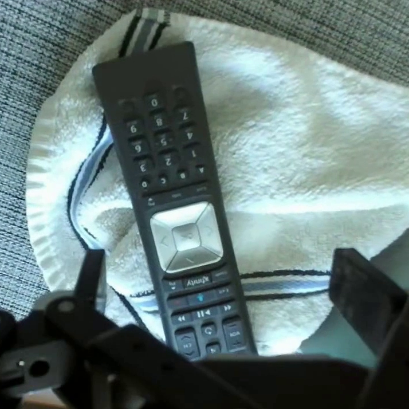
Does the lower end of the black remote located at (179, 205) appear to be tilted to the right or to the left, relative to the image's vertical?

Right.

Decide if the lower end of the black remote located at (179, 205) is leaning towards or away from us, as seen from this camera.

Away.

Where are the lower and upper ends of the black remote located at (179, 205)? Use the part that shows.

(215, 361) and (142, 52)

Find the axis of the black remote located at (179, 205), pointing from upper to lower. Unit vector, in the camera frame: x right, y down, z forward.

[0.21, 0.94, 0.26]

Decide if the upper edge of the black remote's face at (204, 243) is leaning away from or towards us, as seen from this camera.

Towards.

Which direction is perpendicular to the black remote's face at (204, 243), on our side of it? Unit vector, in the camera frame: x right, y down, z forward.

[0.17, 0.20, -0.97]

